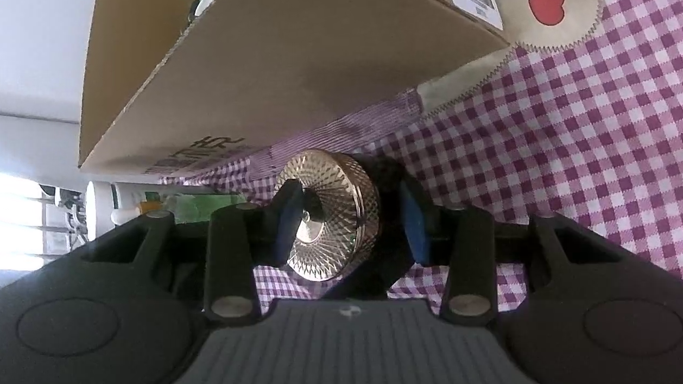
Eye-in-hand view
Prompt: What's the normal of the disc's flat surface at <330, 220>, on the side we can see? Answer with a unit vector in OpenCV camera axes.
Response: (-0.62, -0.03, -0.78)

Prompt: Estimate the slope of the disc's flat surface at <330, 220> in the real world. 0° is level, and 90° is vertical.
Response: 9°

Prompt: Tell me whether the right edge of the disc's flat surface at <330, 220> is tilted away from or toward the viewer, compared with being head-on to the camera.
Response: toward

